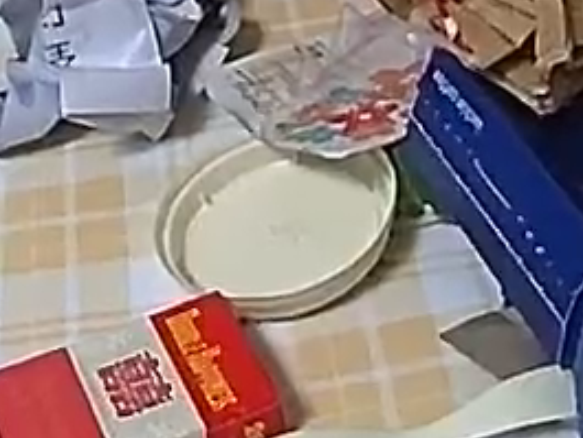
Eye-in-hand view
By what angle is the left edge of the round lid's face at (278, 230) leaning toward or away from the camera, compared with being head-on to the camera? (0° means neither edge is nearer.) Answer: Away by 11 degrees.
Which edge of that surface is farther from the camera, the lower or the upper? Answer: Upper.
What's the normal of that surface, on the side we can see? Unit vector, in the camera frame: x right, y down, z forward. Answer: (-0.13, -0.71, -0.69)
